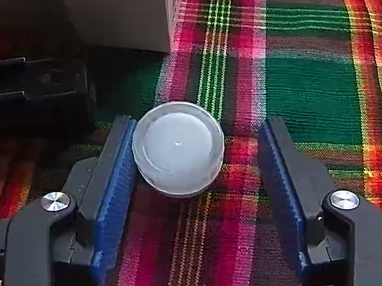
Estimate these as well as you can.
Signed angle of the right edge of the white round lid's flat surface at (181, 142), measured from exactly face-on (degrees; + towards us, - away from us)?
0

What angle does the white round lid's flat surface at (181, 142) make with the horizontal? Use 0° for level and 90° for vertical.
9°

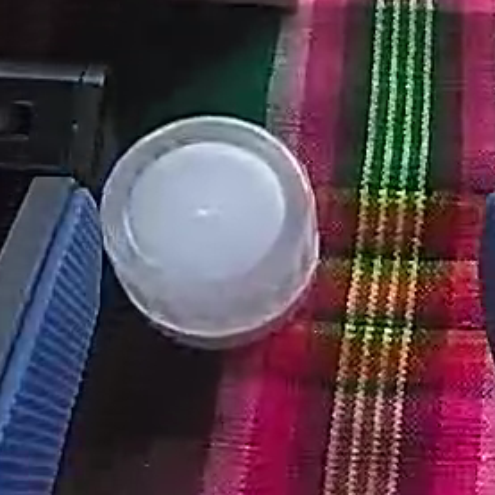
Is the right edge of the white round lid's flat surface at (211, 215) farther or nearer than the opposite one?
Nearer

